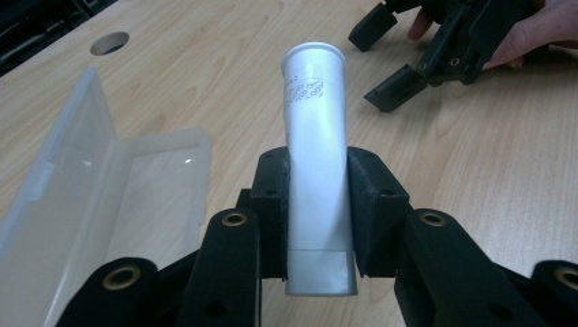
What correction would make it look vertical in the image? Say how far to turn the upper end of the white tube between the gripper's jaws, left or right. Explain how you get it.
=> Ends: upper [307, 43]; lower [323, 295]
Result: Turn it right by 4 degrees
